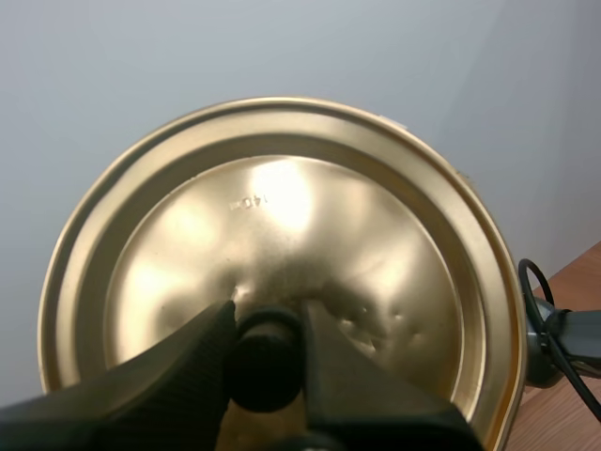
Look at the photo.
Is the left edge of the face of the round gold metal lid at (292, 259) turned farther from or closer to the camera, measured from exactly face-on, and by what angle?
Farther by 4°.
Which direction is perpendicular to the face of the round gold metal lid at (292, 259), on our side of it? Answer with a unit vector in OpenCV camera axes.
x=-0.05, y=0.01, z=-1.00
